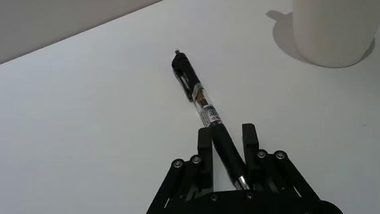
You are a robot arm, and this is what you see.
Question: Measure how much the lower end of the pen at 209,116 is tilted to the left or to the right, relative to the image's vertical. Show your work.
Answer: Ends: lower 248,189; upper 174,51
Result: 28 deg to the right

